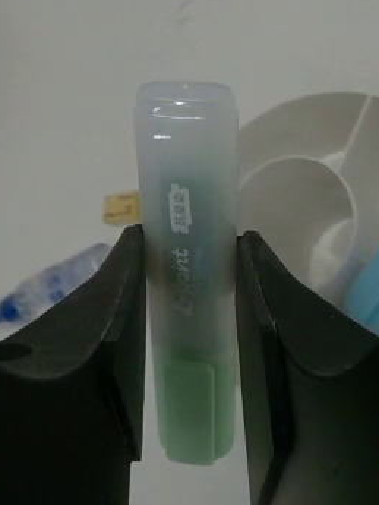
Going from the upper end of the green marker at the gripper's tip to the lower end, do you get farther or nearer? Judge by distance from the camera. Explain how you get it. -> Ends: lower x=196, y=465; upper x=188, y=81
Axis, upper to lower (right, down, forward): x=0.02, y=0.89, z=0.45
Result: Farther.
